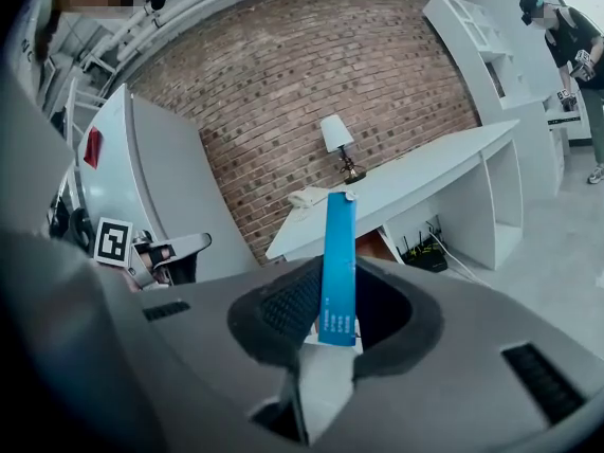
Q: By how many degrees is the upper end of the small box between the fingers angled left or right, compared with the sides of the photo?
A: 2 degrees right
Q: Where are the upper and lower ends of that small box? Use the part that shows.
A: (341, 191) and (336, 345)
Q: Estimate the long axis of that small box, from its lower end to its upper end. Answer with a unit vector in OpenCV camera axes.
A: [0.12, -0.96, 0.24]
